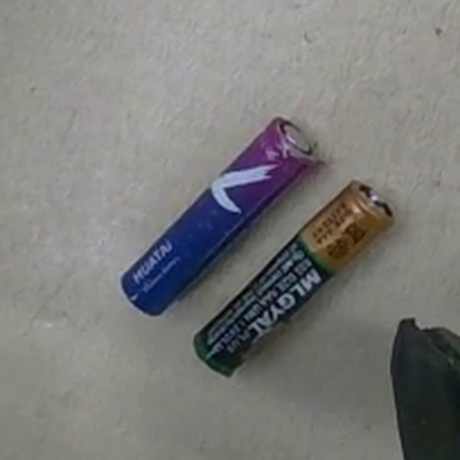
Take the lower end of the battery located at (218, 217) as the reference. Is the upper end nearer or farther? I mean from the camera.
nearer
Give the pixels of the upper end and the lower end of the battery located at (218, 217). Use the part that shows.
(302, 130) and (134, 303)
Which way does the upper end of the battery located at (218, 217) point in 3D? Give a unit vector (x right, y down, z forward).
x=0.65, y=-0.66, z=-0.38
